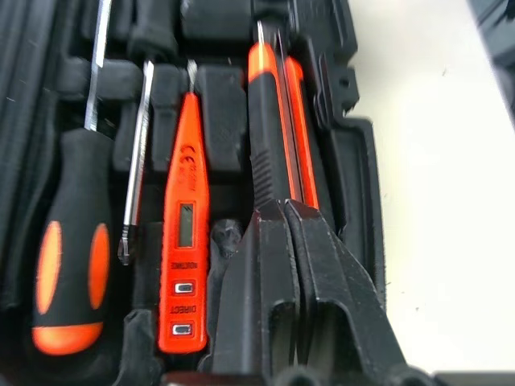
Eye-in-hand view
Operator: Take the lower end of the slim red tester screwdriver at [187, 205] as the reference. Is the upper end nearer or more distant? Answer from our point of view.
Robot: More distant
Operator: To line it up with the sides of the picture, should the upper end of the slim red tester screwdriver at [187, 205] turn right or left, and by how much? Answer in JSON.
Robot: {"turn": "left", "degrees": 2}
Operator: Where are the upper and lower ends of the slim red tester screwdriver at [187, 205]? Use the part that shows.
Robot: [193, 61] and [182, 353]
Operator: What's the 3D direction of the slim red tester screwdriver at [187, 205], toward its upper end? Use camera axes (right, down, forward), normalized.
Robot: (-0.03, -0.94, 0.34)
